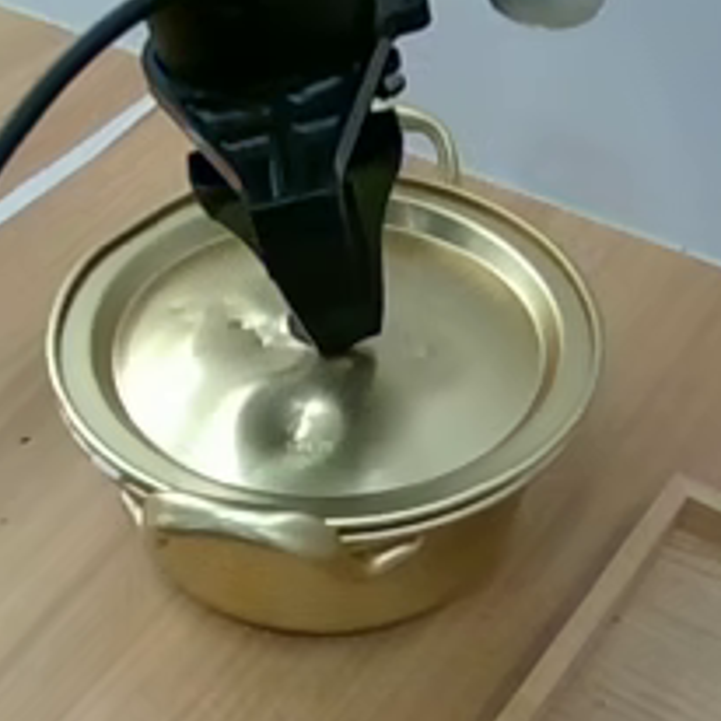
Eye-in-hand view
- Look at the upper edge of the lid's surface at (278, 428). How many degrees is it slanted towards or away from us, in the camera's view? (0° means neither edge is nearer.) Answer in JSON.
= {"direction": "away", "degrees": 47}
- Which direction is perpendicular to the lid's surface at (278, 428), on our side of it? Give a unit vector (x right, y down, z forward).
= (0.03, -0.77, -0.64)
